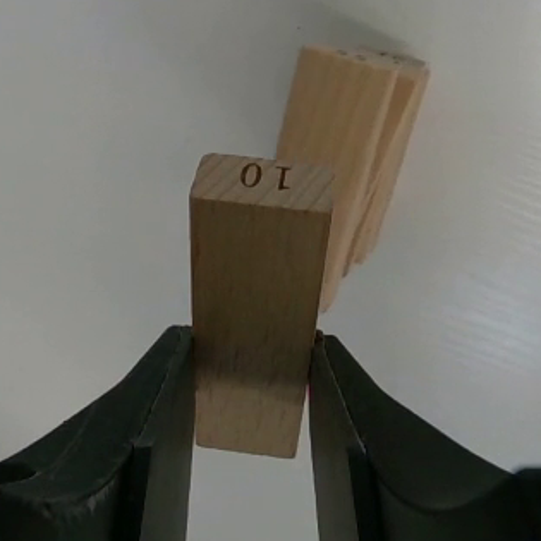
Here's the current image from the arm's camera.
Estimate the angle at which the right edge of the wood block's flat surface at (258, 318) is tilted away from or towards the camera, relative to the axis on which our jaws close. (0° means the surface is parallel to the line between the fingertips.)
Towards the camera by 9 degrees

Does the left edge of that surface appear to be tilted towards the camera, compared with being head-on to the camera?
No

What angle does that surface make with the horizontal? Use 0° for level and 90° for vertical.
18 degrees

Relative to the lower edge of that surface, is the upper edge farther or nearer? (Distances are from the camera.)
Nearer

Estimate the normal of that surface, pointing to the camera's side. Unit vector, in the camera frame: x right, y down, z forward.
(-0.13, 0.63, -0.77)

